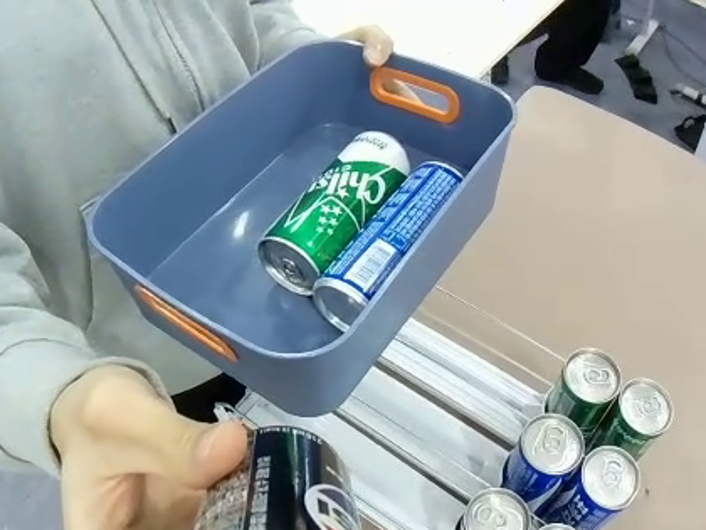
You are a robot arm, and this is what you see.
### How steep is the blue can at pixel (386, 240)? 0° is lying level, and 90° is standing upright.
0°

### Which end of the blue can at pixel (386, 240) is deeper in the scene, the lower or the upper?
upper

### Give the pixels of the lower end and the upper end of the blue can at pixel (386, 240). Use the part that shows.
(322, 316) and (450, 164)

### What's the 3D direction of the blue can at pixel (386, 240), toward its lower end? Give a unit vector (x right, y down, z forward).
x=-0.56, y=0.66, z=-0.51

